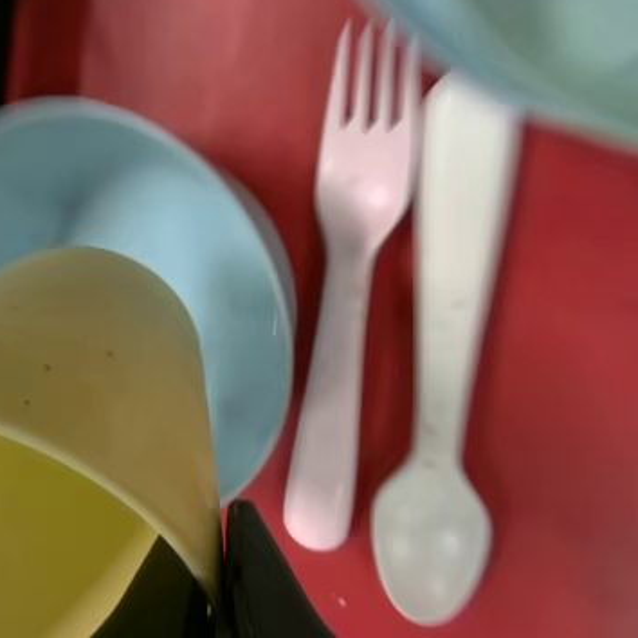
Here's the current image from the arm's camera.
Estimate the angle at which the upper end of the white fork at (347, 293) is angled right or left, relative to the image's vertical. Right by 8°.
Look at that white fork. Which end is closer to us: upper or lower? Upper.
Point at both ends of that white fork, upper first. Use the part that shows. (386, 24) and (309, 548)
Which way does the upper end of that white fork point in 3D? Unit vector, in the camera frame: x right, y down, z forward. (0.13, -0.95, -0.30)
